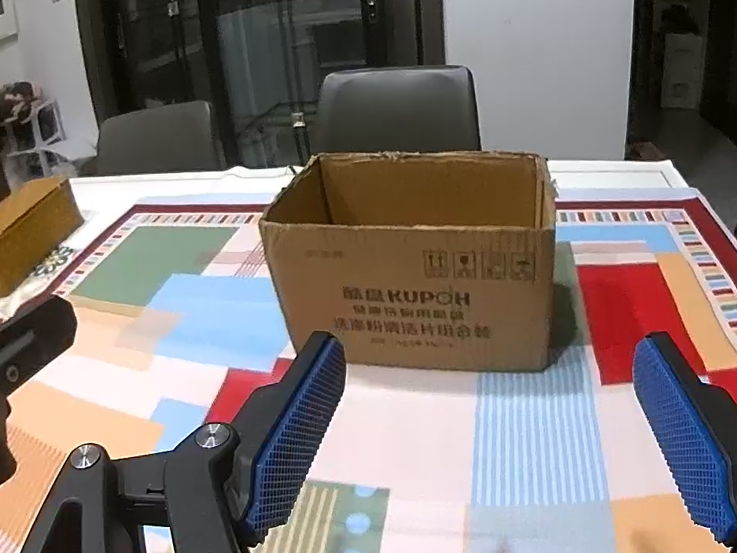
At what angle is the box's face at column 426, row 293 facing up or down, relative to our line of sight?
39 deg down
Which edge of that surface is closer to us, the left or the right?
right
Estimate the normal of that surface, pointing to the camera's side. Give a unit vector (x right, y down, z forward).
(-0.26, 0.59, -0.76)
